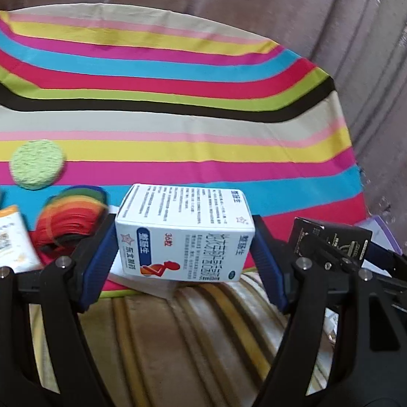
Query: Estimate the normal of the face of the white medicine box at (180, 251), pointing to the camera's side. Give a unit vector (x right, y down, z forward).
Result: x=0.04, y=0.52, z=-0.85
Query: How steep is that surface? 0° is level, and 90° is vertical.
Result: 69 deg
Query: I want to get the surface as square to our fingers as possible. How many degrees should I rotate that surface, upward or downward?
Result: turn it 5 deg up
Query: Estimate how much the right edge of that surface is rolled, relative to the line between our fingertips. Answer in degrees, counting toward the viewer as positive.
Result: 2
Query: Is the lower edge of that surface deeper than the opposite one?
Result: yes
